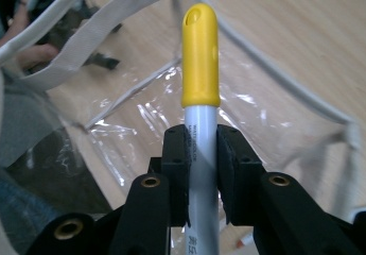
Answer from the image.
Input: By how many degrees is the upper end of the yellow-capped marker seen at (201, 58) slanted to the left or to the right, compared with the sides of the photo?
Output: 1° right.
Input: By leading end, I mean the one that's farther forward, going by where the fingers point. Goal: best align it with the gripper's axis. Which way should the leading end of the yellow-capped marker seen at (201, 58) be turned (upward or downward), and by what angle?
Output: Turn it 65° down.
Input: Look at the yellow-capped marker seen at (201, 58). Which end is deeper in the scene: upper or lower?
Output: Upper.
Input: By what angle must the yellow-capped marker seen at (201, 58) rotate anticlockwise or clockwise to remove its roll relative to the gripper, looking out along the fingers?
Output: Turn it 1° anticlockwise.
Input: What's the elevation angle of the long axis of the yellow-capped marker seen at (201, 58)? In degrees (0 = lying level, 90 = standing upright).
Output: 12°.
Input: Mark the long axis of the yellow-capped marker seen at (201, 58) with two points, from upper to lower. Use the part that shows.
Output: (201, 3) and (200, 106)
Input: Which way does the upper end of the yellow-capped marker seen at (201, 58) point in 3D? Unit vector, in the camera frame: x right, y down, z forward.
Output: x=0.02, y=-0.99, z=0.12
